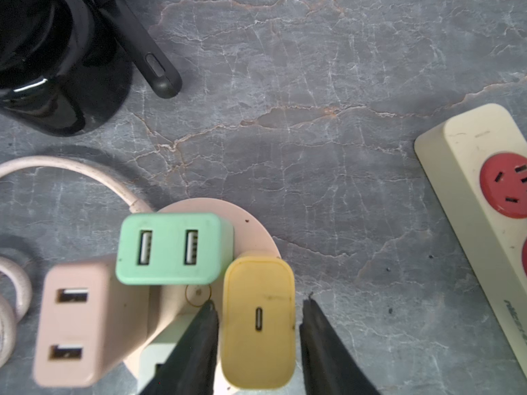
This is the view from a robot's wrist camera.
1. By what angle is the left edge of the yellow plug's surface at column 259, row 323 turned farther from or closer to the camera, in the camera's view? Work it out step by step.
Normal (right, down, forward): x=0.01, y=-0.19, z=-0.98
Result: 1° farther
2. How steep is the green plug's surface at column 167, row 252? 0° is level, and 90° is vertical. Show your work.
Normal (right, down, forward): x=0.02, y=-0.16, z=-0.99
Up: x=0.01, y=-0.15, z=-0.99
Result: 1°
